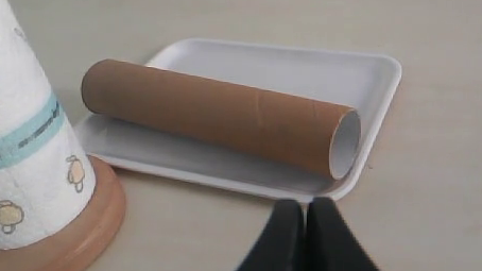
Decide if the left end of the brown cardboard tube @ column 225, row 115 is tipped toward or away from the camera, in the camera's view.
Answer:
Away.
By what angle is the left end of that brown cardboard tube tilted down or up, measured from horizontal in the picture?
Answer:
Up by 15 degrees.
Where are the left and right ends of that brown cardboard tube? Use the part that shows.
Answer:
column 83, row 78 and column 356, row 150
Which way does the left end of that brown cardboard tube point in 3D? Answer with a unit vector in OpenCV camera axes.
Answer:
x=-0.80, y=-0.23, z=0.55
